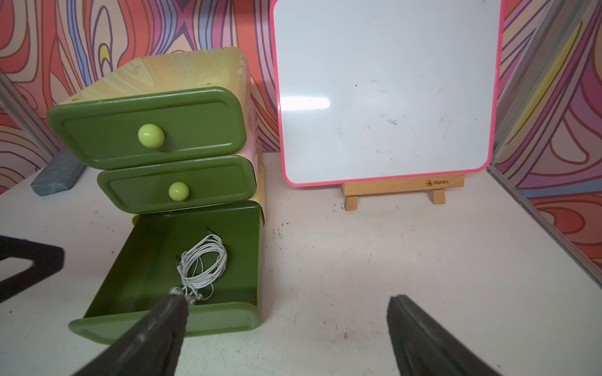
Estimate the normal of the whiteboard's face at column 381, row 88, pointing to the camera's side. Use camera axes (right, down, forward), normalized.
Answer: (0.03, 0.18, -0.98)
